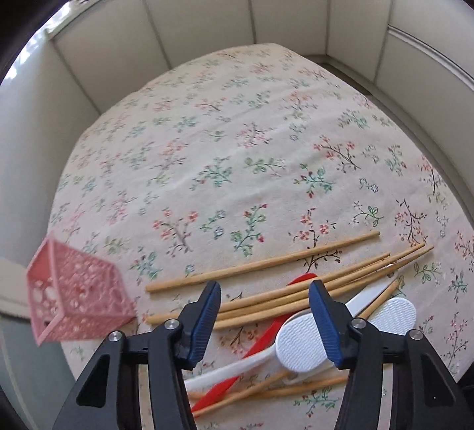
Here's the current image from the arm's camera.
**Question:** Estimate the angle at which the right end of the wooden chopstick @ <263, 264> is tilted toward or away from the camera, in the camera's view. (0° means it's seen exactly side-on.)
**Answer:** 4° toward the camera

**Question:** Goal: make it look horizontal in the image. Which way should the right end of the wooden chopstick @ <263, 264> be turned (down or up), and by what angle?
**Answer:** turn it 14° down

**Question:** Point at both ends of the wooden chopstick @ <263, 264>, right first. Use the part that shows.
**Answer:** <379, 232> and <145, 289>

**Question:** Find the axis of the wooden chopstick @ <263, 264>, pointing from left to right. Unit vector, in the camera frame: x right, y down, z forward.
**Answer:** [0.96, -0.24, -0.11]

